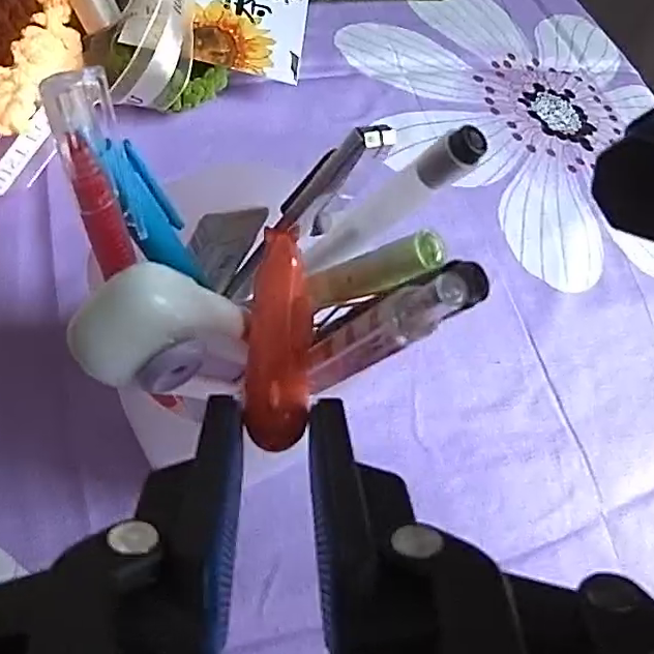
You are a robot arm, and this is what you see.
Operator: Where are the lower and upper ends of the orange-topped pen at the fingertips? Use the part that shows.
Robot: x=276, y=451 and x=281, y=229
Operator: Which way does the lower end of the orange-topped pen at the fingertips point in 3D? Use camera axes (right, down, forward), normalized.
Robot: [0.03, 0.79, -0.62]
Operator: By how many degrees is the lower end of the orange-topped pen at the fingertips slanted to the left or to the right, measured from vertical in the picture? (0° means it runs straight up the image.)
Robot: 1° to the left.
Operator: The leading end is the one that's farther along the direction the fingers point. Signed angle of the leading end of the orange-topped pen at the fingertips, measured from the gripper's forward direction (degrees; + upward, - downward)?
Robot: 30
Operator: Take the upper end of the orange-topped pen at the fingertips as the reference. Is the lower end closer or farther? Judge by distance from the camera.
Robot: Closer.
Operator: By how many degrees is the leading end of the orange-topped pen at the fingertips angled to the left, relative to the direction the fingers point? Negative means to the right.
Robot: -1
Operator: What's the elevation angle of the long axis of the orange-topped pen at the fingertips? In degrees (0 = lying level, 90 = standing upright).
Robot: 12°.
